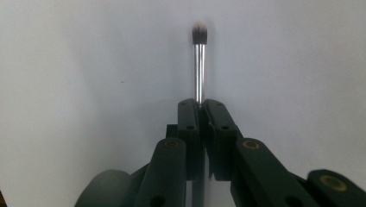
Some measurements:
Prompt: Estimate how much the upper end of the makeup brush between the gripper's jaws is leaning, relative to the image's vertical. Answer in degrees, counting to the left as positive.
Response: 0

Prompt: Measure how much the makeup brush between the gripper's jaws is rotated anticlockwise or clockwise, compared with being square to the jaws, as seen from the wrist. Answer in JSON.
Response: {"direction": "anticlockwise", "degrees": 1}

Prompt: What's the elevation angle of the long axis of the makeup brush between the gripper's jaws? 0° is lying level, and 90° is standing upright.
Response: 3 degrees

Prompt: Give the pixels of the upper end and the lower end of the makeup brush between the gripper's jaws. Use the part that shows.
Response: (199, 21) and (199, 105)

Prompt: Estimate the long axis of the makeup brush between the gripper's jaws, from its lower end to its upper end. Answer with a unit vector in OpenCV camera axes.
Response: [-0.02, -0.98, -0.19]

